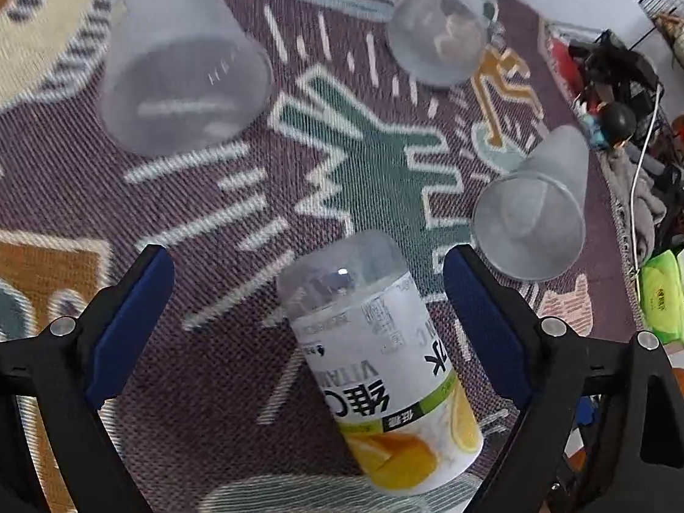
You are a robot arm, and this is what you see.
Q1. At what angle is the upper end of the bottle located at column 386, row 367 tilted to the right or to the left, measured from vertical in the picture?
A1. 25° left

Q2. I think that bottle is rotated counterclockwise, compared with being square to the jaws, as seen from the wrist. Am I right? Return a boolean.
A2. true

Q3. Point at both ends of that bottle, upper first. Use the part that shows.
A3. column 330, row 244 and column 441, row 485

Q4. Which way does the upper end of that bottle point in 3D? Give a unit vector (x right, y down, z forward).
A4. x=-0.41, y=-0.91, z=0.06

